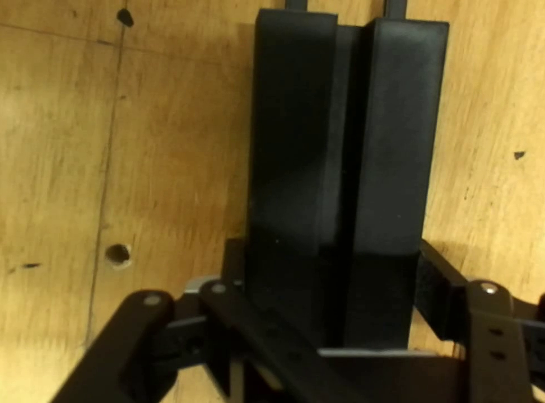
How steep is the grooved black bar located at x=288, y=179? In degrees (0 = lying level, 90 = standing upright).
4 degrees.
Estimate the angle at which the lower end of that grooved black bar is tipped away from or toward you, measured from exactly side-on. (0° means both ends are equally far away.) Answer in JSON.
{"direction": "away", "degrees": 10}
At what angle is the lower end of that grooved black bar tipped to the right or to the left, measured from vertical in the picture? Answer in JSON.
{"direction": "left", "degrees": 2}
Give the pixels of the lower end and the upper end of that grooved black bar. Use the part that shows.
x=281, y=341 and x=294, y=9
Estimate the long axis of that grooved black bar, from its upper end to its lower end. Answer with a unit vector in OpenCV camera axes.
[-0.03, 0.98, 0.21]
